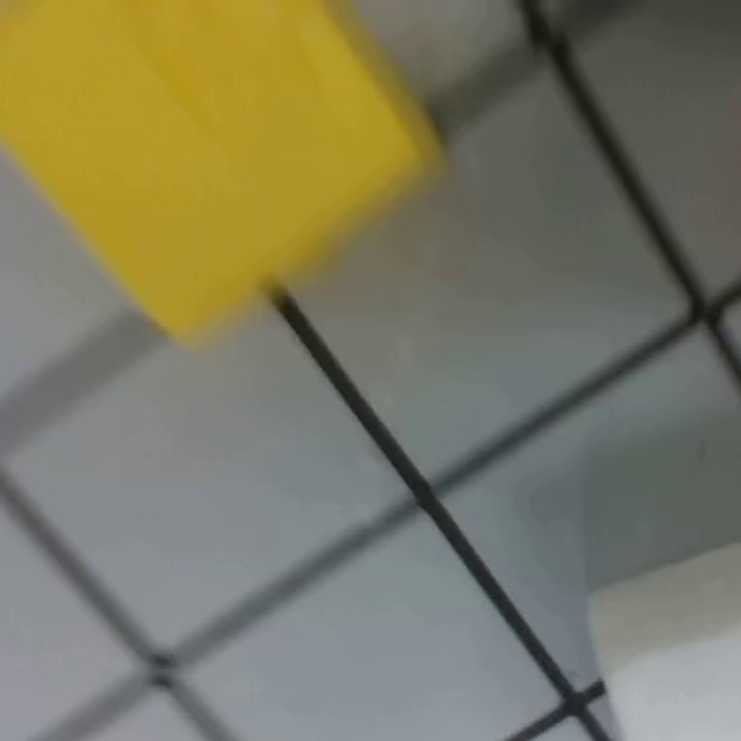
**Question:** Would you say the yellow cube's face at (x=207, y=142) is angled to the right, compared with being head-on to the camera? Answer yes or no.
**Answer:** No

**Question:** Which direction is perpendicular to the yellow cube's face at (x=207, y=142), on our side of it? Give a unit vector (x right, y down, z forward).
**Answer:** [-0.14, 0.30, -0.94]

